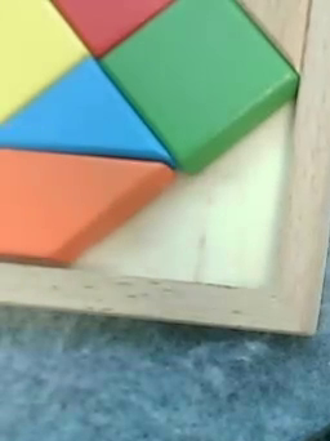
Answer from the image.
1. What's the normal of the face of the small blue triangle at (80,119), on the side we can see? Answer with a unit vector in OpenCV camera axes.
x=-0.44, y=-0.27, z=-0.85
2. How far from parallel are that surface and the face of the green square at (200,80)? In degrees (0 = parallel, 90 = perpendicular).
1°.
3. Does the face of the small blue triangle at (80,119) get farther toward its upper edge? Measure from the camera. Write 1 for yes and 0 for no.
1
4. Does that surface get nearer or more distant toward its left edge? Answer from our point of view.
More distant.
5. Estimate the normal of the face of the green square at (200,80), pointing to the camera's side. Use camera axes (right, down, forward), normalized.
x=-0.43, y=-0.26, z=-0.86
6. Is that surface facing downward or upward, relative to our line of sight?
Upward.
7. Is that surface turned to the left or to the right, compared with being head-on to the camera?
To the left.
